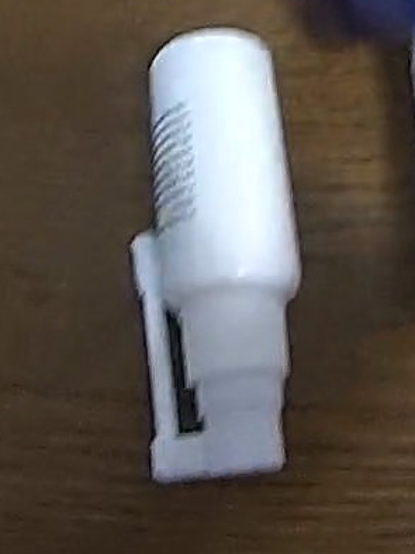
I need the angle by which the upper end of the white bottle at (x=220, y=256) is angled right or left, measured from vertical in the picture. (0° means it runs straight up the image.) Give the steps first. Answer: Ends: upper (x=220, y=27); lower (x=214, y=482)
Result: 1° right
